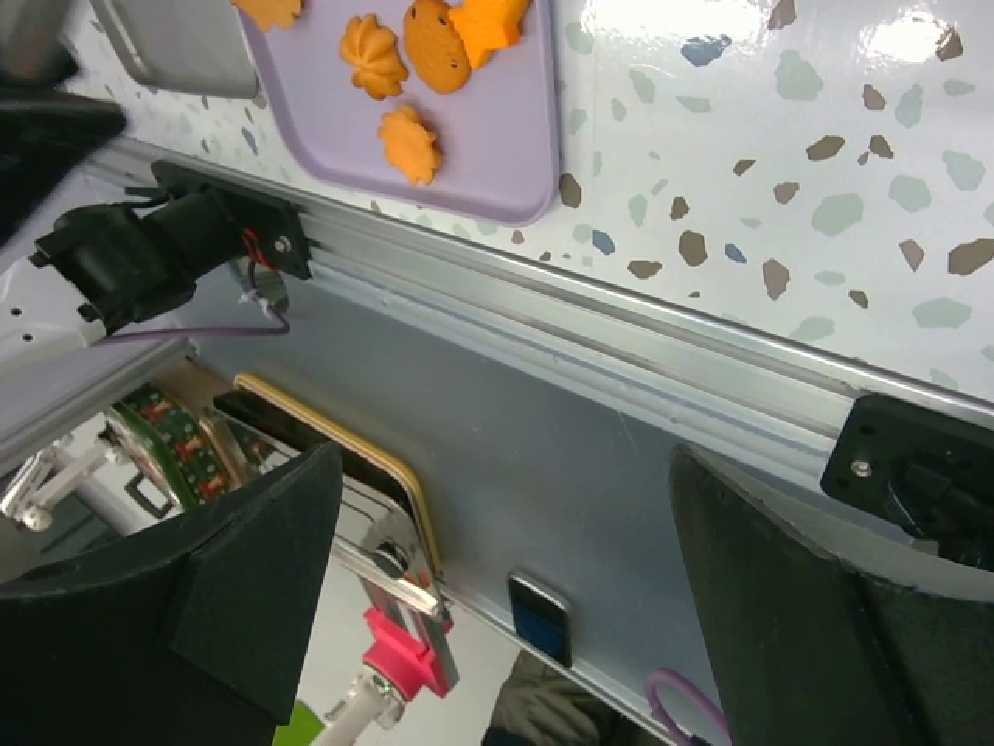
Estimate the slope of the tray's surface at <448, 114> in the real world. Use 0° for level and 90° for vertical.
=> 1°.
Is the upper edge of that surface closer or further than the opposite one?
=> Closer.
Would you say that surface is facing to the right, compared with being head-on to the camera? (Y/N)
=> N
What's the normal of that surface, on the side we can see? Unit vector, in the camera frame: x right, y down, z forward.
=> [-0.58, 0.59, -0.56]
